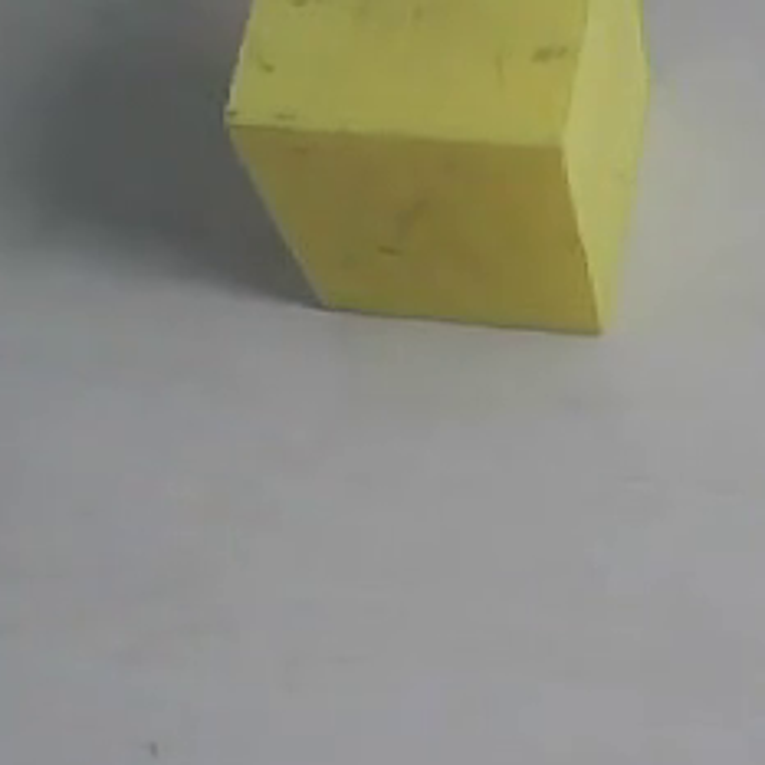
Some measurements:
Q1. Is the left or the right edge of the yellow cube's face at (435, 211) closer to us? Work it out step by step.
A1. Normal (right, down, forward): x=-0.21, y=0.87, z=-0.45
Result: the right edge

